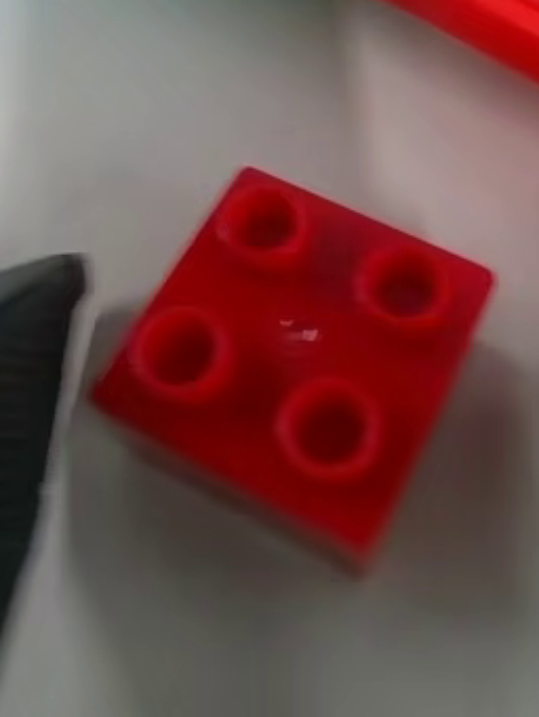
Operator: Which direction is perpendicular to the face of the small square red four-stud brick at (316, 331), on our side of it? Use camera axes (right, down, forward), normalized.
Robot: x=-0.05, y=-0.28, z=-0.96
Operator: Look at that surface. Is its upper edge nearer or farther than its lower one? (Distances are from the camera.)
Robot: farther
